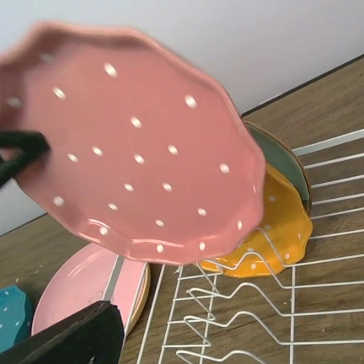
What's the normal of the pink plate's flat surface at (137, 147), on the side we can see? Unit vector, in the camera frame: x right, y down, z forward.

(-0.33, 0.55, -0.76)

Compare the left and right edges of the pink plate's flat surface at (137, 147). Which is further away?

Left

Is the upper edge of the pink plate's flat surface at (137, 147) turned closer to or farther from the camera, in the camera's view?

Closer

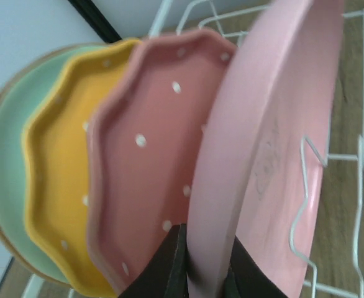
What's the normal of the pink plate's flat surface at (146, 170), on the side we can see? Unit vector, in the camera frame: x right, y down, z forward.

(0.66, -0.11, -0.74)

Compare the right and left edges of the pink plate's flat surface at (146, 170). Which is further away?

Right

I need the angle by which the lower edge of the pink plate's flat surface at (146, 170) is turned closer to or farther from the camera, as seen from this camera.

3 degrees closer

